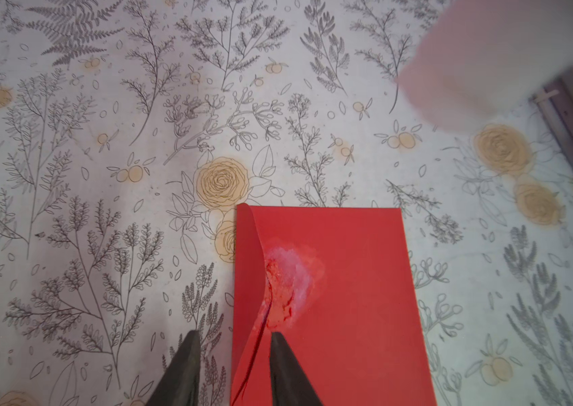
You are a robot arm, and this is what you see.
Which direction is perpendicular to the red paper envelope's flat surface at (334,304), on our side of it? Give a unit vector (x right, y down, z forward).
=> x=0.23, y=-0.33, z=-0.92
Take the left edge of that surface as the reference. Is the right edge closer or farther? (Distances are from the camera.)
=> Farther
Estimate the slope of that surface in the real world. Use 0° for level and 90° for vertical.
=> 4°
